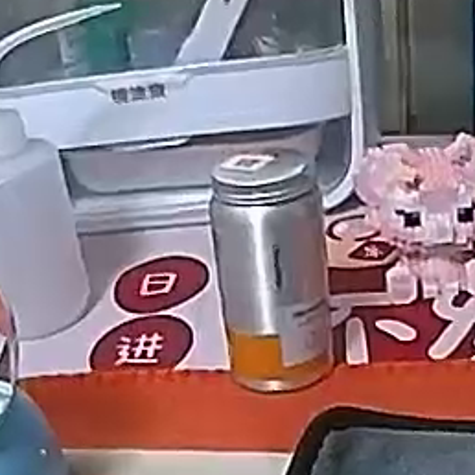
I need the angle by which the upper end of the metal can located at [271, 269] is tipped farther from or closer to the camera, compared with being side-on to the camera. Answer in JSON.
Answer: {"direction": "closer", "degrees": 23}
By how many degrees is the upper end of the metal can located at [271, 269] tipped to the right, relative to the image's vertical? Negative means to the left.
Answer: -6
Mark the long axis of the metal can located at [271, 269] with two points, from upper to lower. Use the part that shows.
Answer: [259, 149] and [284, 390]
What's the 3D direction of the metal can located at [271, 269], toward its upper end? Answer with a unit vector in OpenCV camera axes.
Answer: (-0.12, -0.93, -0.36)
